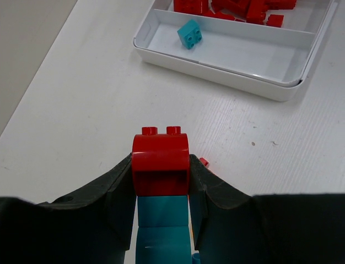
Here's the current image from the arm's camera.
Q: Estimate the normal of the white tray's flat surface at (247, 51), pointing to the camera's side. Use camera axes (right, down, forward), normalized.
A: (-0.30, -0.27, -0.91)
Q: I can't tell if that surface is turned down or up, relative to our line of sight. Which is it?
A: up
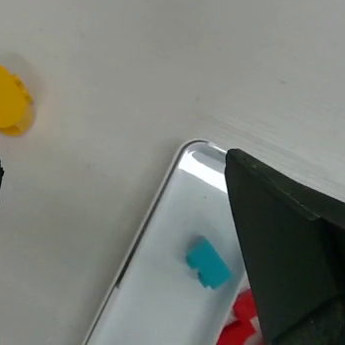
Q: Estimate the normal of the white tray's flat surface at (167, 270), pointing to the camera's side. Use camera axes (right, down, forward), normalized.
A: (-0.03, -0.05, -1.00)
